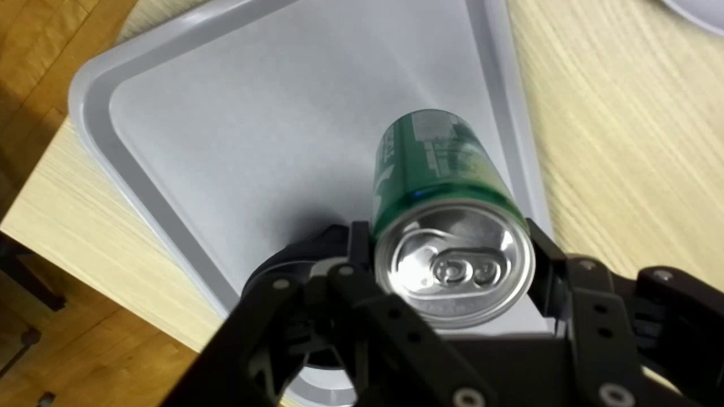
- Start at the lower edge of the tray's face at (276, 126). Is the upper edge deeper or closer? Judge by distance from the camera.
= closer
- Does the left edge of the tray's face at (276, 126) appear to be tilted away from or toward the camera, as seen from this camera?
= away
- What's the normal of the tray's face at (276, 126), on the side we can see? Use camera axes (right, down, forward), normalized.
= (-0.11, 0.56, -0.82)
